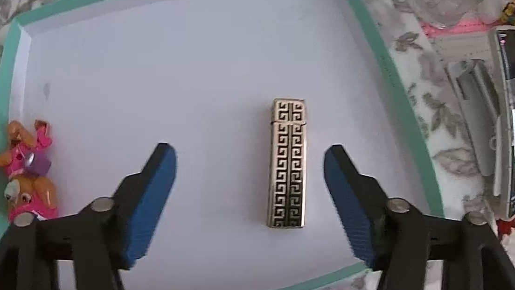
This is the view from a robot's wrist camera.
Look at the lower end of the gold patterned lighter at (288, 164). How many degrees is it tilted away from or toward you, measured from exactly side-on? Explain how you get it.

Ends: lower (285, 229); upper (289, 98)
Axis, upper to lower (right, down, forward): [-0.05, 0.98, -0.18]
Result: Toward me by 7°.

